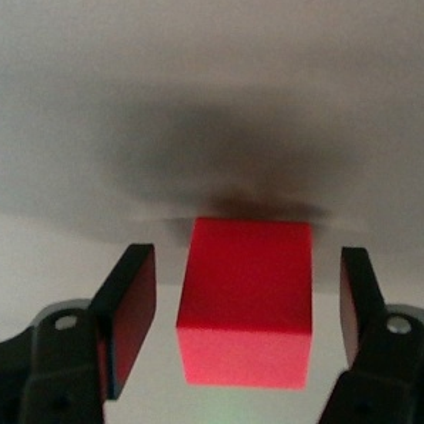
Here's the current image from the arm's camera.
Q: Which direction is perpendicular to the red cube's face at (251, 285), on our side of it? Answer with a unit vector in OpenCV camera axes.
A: x=-0.08, y=-0.53, z=-0.84
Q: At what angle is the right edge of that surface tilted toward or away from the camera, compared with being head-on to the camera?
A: 1 degree toward the camera.
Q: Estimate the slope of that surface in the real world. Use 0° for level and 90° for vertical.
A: 82 degrees.
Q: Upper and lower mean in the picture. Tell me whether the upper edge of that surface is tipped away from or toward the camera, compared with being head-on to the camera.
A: Away from the camera.
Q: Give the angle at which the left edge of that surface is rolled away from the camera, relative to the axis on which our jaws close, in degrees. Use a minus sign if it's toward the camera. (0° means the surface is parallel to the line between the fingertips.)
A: -2
